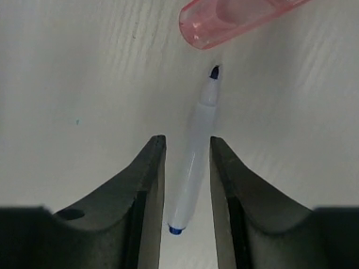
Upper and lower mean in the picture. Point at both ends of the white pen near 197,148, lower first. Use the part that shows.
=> 177,235 and 216,65
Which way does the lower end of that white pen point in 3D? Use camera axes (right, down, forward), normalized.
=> x=-0.18, y=0.89, z=0.42
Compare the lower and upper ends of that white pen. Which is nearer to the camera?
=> Upper
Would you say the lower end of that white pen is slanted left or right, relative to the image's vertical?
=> Left
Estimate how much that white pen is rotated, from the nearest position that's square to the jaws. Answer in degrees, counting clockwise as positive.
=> 13
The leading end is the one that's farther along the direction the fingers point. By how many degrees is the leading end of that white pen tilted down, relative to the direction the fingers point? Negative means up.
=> -60
